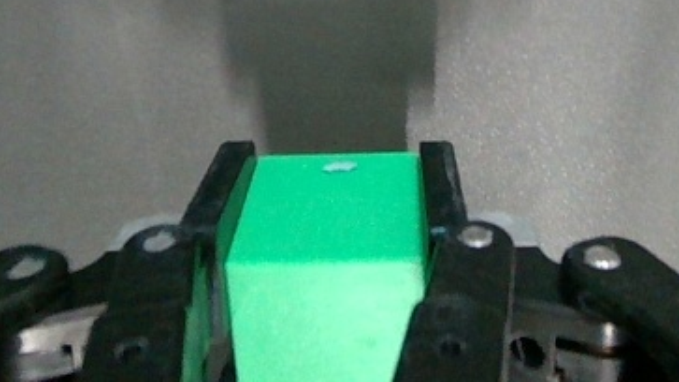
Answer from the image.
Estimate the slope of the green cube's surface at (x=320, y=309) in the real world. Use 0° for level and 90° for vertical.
3 deg
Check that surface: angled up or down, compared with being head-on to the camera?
down
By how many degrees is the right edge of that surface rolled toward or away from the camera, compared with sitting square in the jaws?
1 deg toward the camera
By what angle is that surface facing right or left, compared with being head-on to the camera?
7 deg left
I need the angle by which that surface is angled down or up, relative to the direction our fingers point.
7 deg down
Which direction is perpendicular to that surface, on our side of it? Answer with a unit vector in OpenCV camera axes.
[-0.07, 0.51, -0.86]
